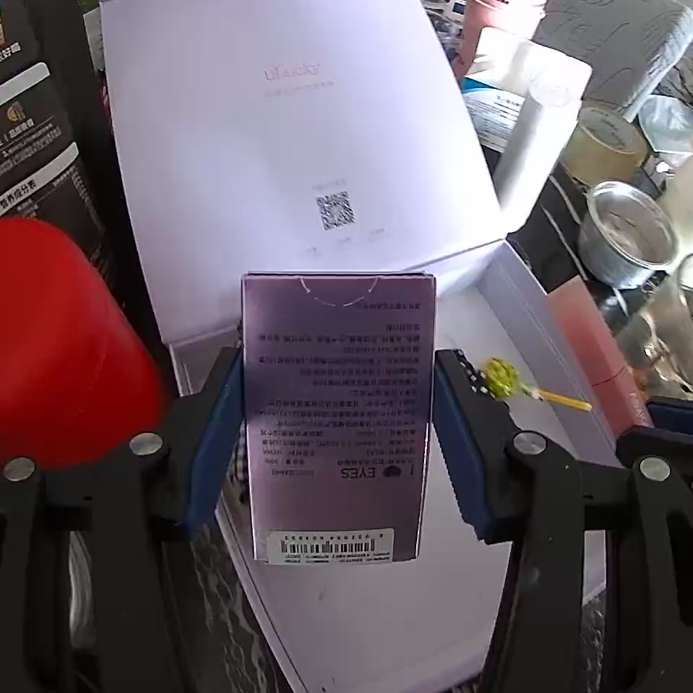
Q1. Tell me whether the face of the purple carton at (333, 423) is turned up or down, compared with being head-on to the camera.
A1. down

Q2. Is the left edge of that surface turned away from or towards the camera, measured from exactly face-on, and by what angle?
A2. towards by 1°

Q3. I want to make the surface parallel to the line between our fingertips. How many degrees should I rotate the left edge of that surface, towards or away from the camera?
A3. 0°

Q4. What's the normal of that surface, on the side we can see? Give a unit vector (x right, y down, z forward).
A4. (0.05, 0.17, -0.98)

